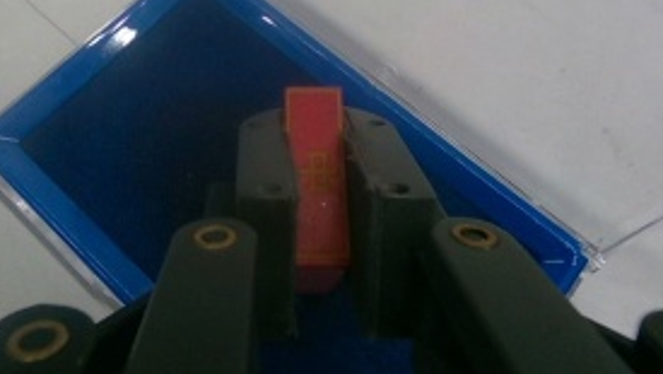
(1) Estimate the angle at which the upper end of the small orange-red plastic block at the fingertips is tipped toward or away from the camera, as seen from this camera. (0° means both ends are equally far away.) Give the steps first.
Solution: Ends: upper (311, 86); lower (329, 292)
Axis, lower to upper (right, down, forward): [-0.08, -0.94, 0.32]
Result: away by 20°
